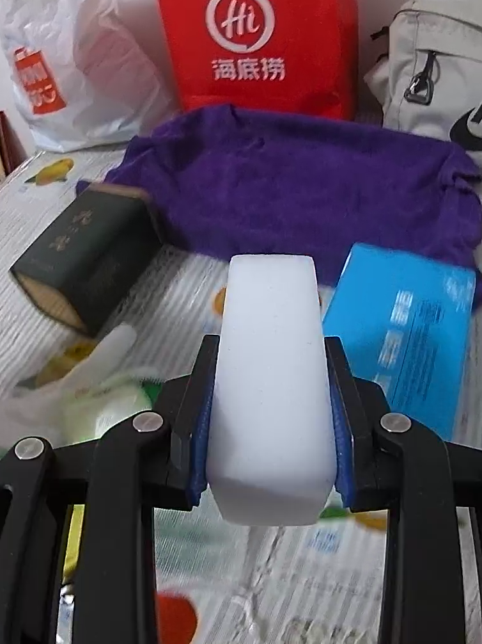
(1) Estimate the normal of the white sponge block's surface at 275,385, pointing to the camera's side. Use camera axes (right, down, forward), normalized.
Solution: (-0.07, -0.67, -0.74)
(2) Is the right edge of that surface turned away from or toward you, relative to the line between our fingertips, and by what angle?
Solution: 1 degree toward.
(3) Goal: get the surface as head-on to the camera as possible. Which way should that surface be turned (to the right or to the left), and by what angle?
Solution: Turn it 1 degree right.
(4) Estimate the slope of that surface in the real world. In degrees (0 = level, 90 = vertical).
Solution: 8 degrees.
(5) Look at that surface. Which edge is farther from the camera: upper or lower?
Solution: Upper.
